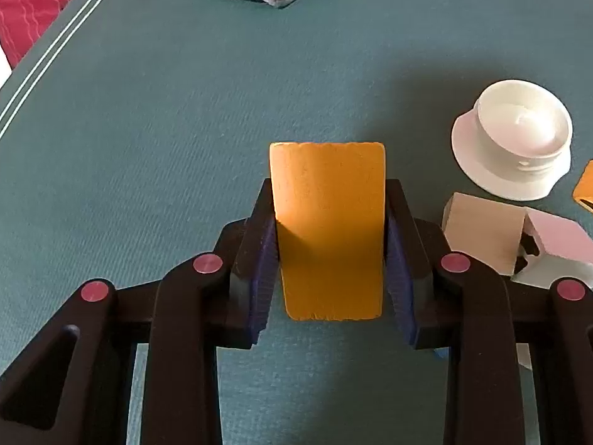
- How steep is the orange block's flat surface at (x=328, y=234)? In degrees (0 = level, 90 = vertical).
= 55 degrees.
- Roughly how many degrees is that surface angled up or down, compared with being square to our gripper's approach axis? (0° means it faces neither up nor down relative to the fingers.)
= Up by 6 degrees.
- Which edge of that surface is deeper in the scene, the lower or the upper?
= Lower.
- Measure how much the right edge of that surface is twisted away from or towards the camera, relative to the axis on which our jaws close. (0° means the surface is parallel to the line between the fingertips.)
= Towards by 1 degree.
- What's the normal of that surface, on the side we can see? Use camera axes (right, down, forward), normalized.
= x=-0.11, y=0.48, z=-0.87
